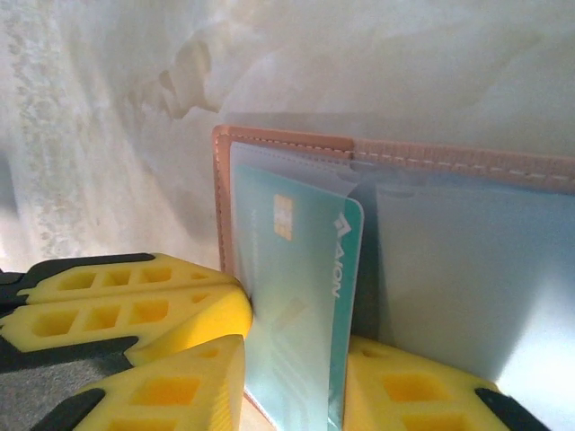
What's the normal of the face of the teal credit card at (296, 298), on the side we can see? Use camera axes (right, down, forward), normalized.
[-0.80, 0.14, -0.58]

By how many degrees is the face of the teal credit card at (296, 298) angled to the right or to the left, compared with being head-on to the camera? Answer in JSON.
{"direction": "left", "degrees": 55}

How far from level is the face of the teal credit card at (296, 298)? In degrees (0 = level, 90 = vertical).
8 degrees

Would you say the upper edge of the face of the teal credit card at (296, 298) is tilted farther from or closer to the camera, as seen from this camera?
Closer

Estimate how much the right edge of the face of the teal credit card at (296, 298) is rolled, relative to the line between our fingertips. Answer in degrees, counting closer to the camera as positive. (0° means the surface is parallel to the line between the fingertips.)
54

